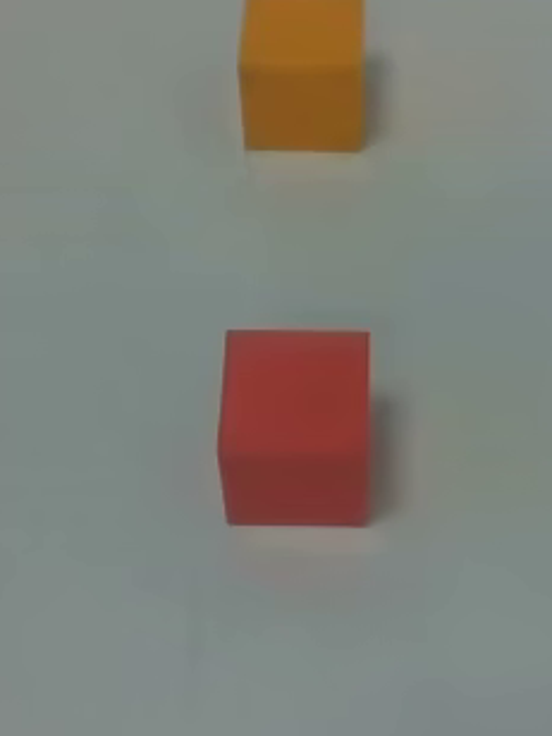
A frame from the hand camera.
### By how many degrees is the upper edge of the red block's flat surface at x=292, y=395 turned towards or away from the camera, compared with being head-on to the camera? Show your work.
Normal (right, down, forward): [-0.03, -0.58, -0.81]
Result: 34 deg away.

